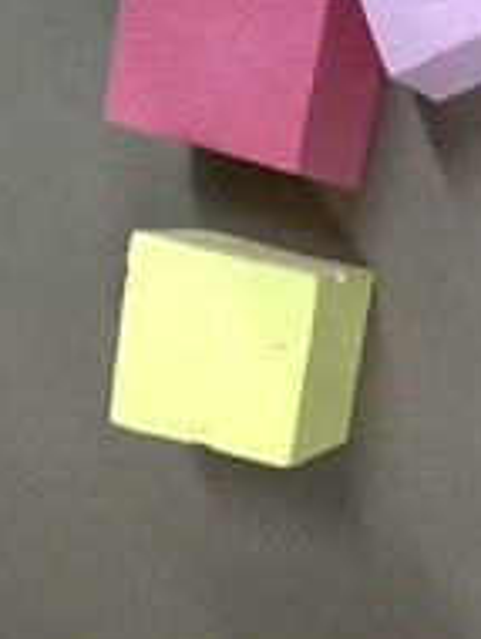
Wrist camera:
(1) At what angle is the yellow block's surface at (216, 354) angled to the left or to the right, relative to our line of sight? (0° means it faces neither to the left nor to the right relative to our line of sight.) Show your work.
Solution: Normal (right, down, forward): x=-0.34, y=0.06, z=-0.94
Result: 21 degrees left.
